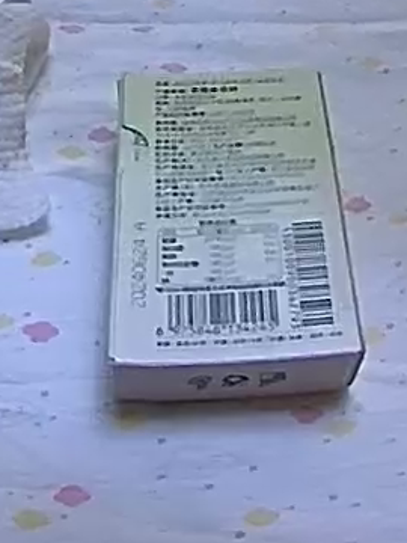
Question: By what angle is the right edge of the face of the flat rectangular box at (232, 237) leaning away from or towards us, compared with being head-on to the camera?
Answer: away by 3 deg

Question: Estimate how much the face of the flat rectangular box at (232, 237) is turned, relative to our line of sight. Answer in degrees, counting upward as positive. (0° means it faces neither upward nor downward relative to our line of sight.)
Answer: 32

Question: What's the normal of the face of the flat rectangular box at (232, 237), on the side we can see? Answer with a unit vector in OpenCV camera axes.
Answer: x=0.03, y=-0.50, z=-0.87

